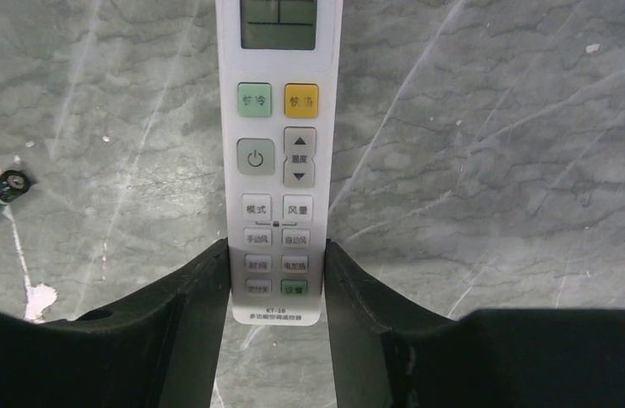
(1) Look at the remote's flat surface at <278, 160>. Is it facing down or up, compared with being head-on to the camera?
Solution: Down
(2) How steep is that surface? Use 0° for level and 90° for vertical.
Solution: 2°
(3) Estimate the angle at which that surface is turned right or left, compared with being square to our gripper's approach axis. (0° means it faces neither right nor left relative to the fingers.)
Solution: 0°
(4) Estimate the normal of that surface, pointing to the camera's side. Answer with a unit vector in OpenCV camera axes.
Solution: x=0.04, y=0.41, z=-0.91
